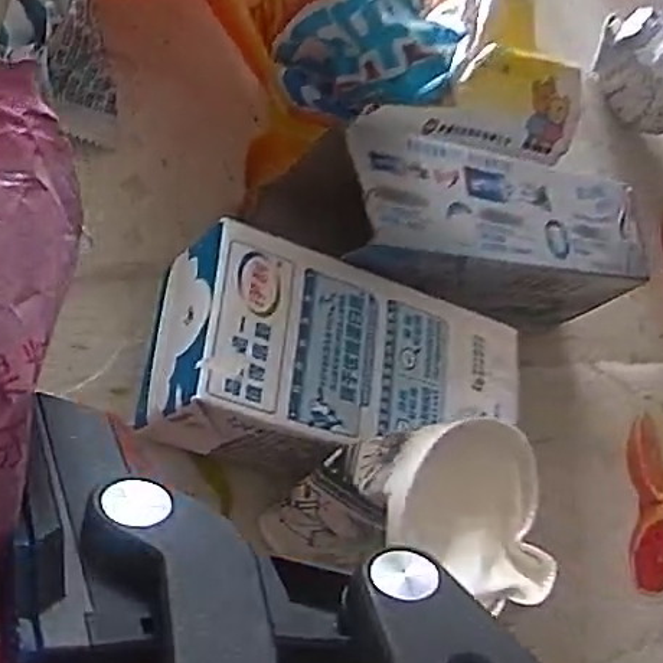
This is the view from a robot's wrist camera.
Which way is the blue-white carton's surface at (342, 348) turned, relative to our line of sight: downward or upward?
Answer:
Up
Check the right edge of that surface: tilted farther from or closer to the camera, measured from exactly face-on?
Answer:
Farther
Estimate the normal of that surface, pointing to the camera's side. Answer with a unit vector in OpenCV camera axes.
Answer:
[0.57, -0.30, -0.76]
